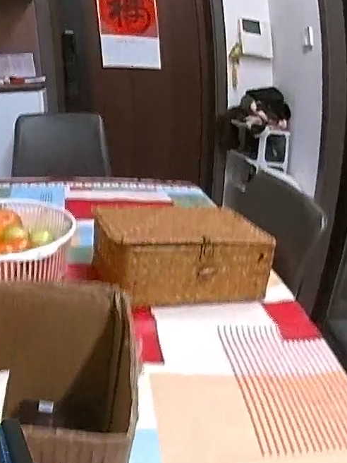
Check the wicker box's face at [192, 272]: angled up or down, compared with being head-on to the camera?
down

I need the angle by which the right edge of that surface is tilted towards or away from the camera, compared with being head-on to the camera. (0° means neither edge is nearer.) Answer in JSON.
{"direction": "away", "degrees": 26}

